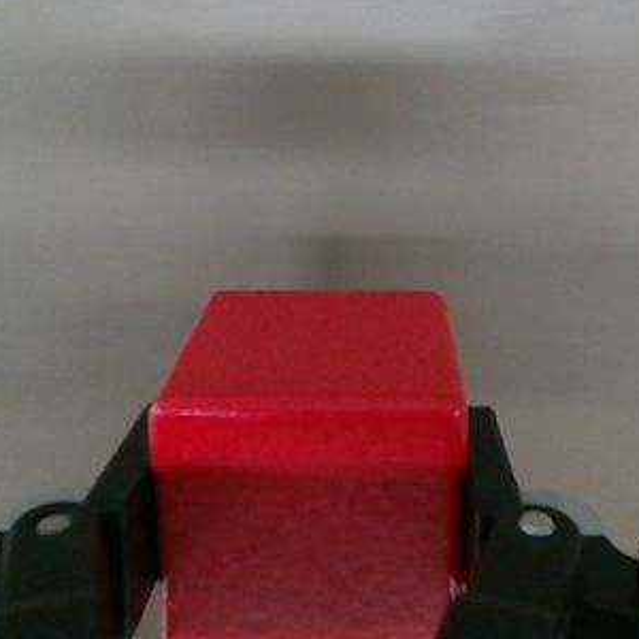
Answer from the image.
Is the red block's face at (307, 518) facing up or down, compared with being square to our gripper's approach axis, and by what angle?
down by 4°

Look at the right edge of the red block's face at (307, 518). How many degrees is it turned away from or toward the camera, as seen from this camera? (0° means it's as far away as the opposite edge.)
toward by 6°

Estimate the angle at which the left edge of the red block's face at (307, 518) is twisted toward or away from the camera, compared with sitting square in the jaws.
away by 1°

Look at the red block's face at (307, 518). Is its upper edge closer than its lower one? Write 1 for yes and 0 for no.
1

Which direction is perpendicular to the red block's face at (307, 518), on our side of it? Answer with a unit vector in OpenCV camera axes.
[-0.07, 0.37, -0.93]

